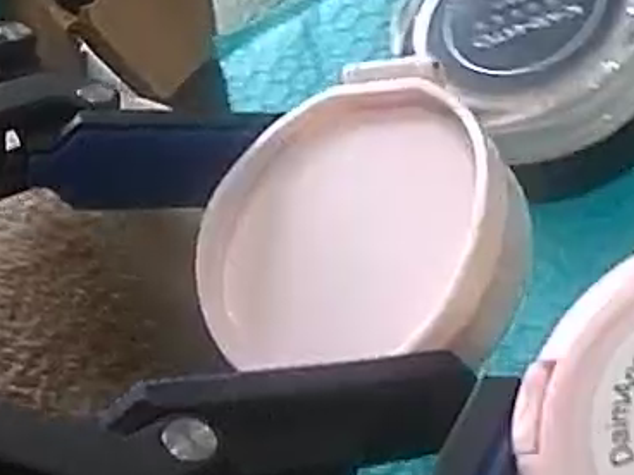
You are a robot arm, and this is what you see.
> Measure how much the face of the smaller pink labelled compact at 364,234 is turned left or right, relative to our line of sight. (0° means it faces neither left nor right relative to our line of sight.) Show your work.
Normal (right, down, forward): (-0.37, -0.40, -0.84)
Result: left by 22 degrees
